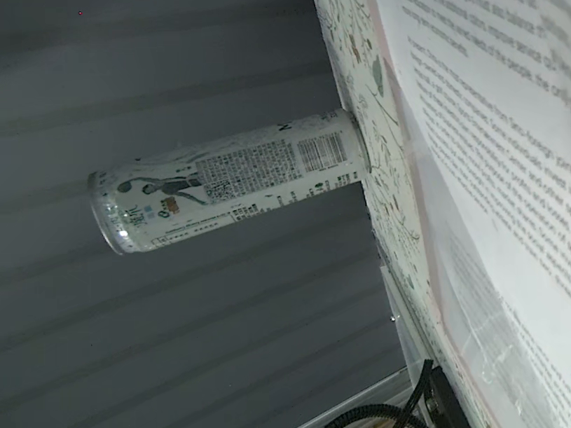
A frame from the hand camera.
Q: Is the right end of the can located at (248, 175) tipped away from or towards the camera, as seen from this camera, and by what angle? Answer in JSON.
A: {"direction": "towards", "degrees": 3}
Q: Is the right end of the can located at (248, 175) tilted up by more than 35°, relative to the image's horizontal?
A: no
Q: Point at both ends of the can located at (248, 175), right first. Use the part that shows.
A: (362, 139) and (97, 223)
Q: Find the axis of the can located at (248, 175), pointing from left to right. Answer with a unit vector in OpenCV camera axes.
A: (0.94, -0.35, -0.02)
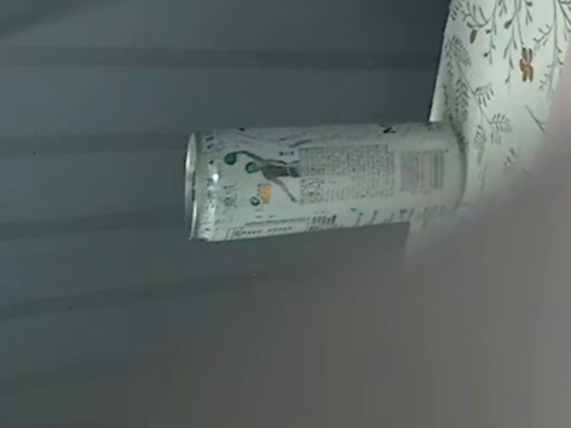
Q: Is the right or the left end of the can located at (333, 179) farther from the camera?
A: the right end
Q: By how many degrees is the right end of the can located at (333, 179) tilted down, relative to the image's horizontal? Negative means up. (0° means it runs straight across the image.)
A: -3
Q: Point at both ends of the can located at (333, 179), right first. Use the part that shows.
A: (465, 171) and (184, 188)
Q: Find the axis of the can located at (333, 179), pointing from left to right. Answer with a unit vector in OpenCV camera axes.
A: (0.98, -0.03, 0.19)
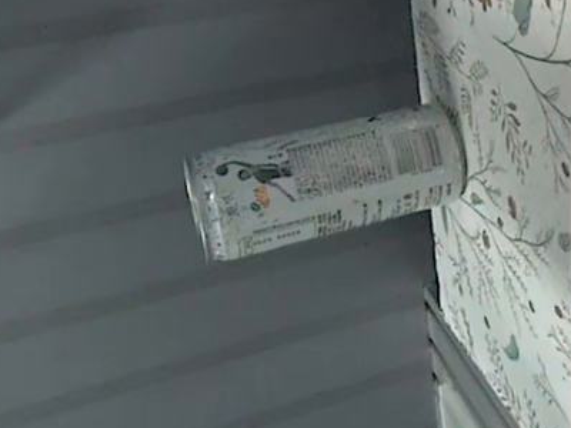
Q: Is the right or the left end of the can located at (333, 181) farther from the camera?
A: the right end
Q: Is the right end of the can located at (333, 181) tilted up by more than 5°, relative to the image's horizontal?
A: yes
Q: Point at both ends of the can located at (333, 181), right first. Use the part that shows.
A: (464, 148) and (193, 217)
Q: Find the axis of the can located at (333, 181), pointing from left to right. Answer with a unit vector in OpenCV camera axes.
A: (0.96, -0.24, 0.14)
